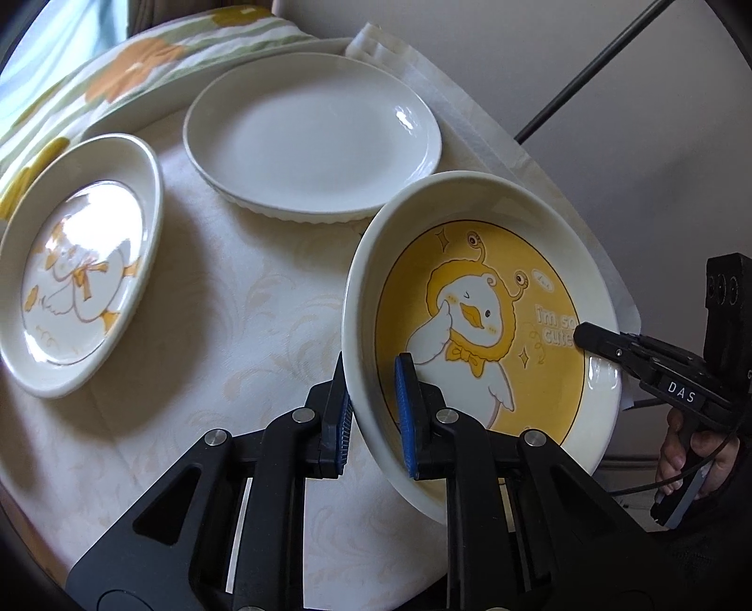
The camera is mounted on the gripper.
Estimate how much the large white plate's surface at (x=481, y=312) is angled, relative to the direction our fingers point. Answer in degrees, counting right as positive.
19
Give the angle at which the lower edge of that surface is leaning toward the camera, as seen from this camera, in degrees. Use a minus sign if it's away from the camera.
16
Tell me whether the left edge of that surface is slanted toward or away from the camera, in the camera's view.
Toward the camera
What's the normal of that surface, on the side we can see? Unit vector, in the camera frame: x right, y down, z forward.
x=0.29, y=-0.24, z=-0.93
